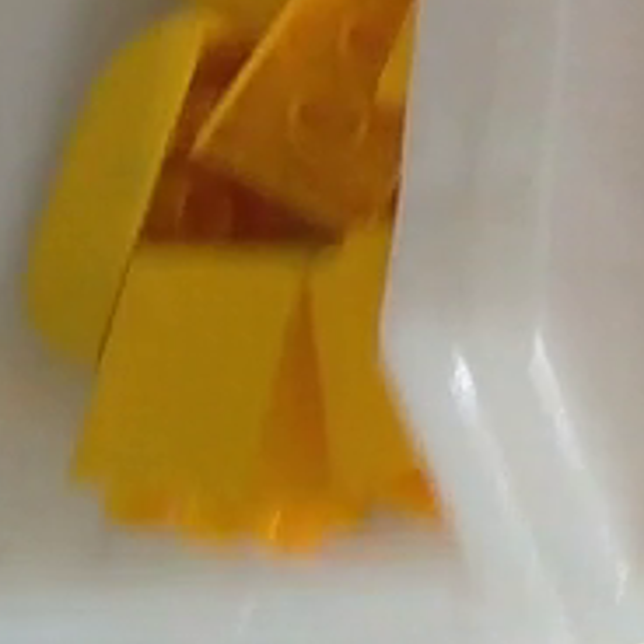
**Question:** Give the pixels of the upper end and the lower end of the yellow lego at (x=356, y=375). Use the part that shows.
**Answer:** (x=336, y=229) and (x=376, y=523)

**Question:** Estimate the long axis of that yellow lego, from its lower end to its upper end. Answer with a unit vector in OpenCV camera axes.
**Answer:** [-0.12, -0.92, 0.38]

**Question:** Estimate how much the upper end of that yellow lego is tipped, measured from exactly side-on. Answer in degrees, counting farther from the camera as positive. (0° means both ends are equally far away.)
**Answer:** 20

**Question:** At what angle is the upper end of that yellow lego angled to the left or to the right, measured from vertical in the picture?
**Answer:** 8° to the left

